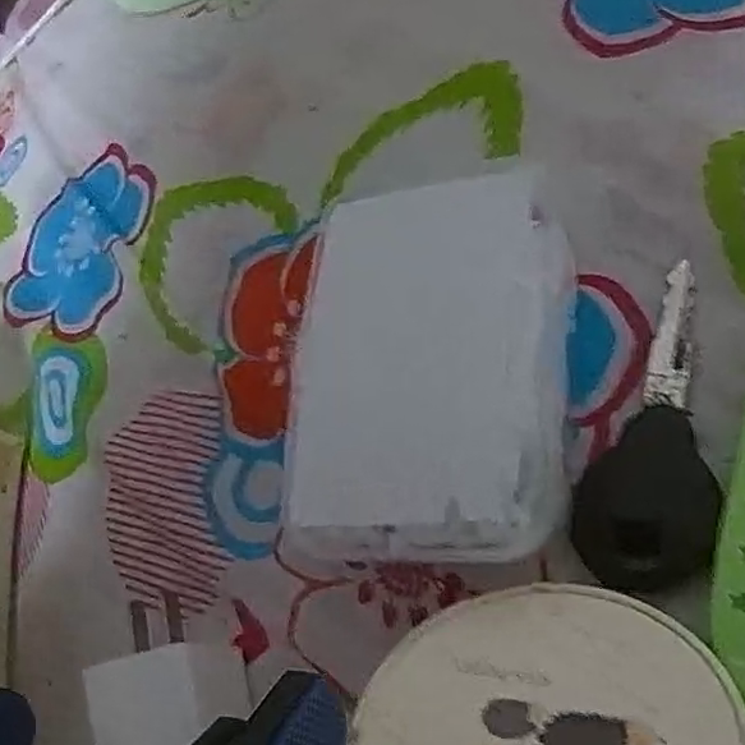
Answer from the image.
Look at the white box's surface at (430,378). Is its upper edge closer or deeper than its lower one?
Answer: deeper
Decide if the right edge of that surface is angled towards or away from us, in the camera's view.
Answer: towards
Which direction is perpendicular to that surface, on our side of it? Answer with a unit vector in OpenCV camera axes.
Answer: (-0.47, -0.34, -0.82)
